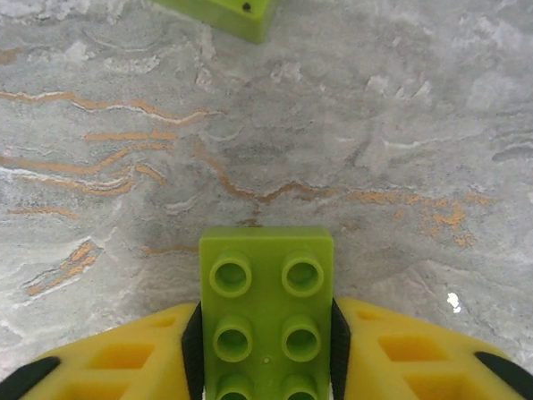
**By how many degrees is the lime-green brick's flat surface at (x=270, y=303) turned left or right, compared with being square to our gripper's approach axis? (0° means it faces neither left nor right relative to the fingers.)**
0°

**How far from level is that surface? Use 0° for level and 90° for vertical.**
3°

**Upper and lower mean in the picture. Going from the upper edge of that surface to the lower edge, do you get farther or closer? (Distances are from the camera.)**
farther

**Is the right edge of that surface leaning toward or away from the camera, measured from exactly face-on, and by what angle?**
away by 1°

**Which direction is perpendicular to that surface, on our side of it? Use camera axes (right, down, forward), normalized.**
[0.00, 0.13, -0.99]

